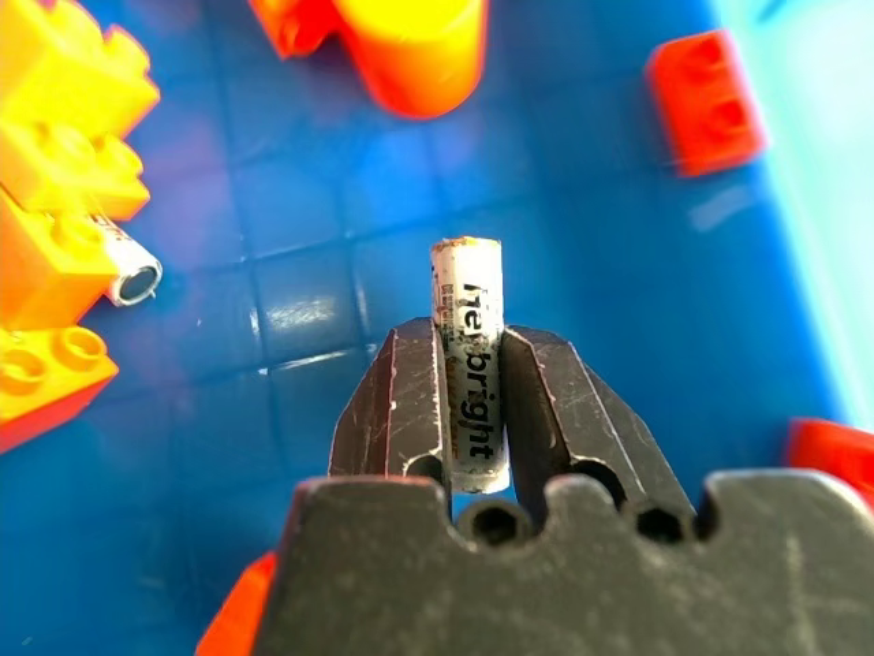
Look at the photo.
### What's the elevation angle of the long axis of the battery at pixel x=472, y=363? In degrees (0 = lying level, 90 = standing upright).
12°

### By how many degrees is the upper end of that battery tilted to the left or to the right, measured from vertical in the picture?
to the left by 4°

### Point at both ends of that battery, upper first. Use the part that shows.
x=464, y=237 and x=480, y=493

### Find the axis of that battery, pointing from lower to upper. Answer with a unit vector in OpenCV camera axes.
x=-0.07, y=-1.00, z=-0.01

